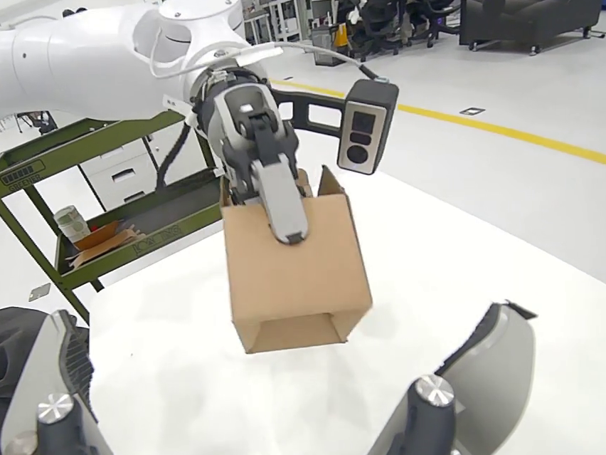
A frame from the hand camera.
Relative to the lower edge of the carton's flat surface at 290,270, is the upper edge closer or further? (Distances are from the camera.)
further

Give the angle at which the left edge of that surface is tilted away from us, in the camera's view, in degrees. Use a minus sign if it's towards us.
-3

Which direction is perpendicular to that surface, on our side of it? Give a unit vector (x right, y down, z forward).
(0.07, -0.54, -0.84)

